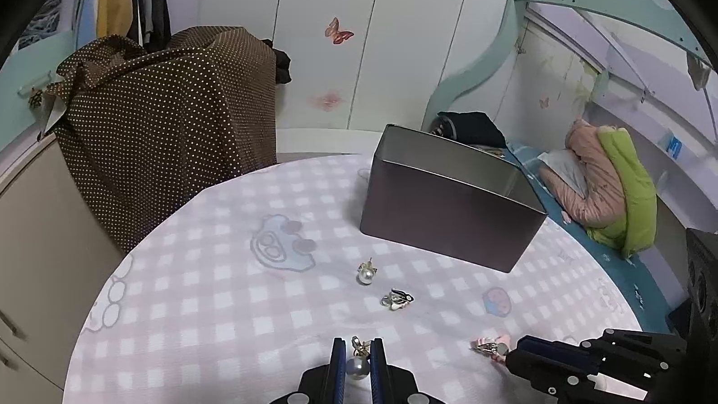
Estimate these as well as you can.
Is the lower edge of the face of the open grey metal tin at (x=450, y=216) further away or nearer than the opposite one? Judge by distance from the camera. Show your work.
Normal (right, down, forward): x=-0.19, y=0.52, z=-0.83
Result: Further away
